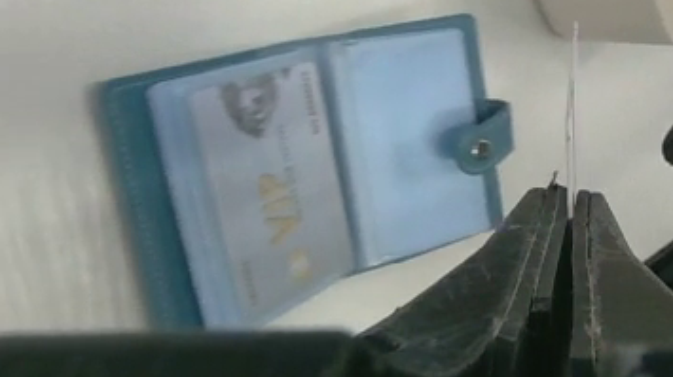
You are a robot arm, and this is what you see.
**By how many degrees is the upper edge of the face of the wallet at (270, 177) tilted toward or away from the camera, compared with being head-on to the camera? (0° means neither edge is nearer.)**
Toward the camera by 6 degrees

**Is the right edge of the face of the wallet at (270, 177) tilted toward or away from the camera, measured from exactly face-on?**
Away from the camera

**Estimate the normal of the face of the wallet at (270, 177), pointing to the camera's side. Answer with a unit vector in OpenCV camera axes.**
x=0.65, y=0.09, z=-0.75

